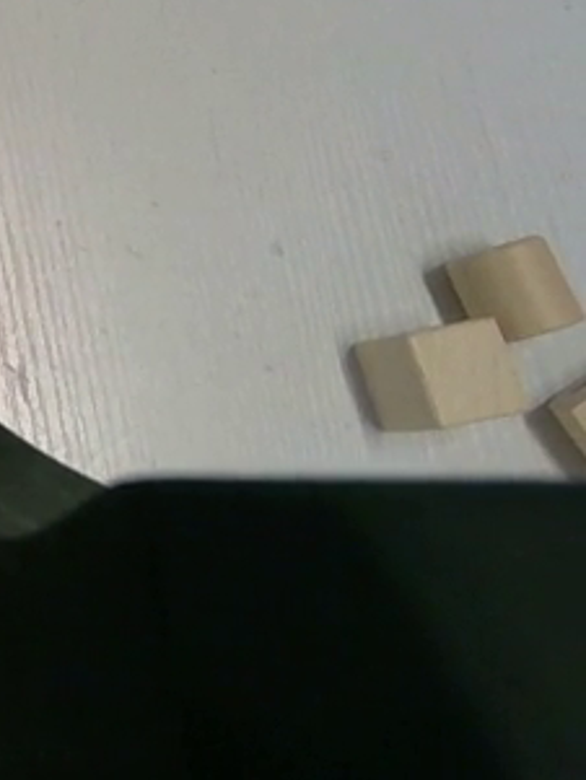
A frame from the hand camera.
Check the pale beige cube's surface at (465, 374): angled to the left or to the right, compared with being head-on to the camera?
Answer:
to the right
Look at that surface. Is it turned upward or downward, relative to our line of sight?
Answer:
upward
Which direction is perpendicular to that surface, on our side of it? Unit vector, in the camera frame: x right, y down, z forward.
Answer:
x=0.45, y=-0.12, z=-0.88
